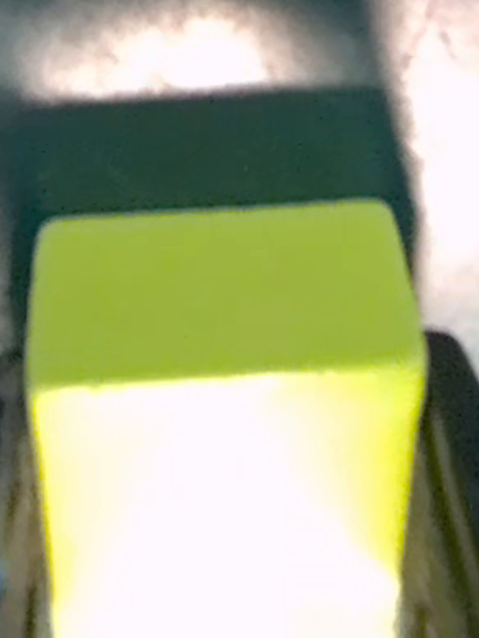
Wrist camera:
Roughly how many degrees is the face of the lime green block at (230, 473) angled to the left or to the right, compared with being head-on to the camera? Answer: 4° right
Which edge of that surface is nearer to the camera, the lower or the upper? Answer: upper
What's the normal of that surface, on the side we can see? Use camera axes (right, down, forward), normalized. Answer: [0.05, 0.75, -0.66]
